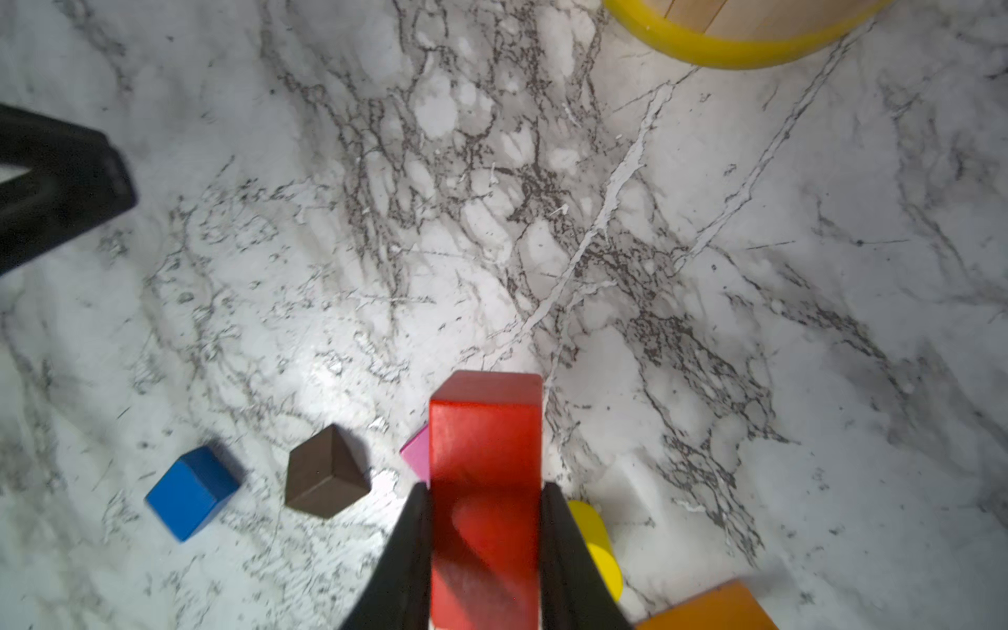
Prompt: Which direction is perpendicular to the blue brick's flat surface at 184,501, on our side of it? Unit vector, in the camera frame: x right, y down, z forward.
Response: x=-0.04, y=0.03, z=-1.00

